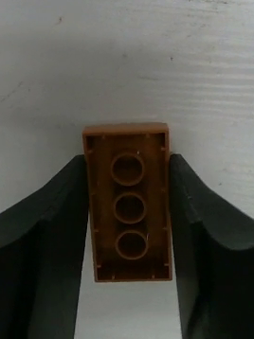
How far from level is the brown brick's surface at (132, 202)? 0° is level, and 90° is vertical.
5°
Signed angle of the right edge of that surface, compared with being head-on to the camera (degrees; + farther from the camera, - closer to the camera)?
-1
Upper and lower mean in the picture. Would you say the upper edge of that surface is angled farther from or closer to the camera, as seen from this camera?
closer
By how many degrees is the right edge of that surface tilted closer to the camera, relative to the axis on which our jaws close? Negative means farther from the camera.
-1
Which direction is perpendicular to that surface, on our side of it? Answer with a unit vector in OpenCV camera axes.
x=-0.03, y=0.30, z=-0.95
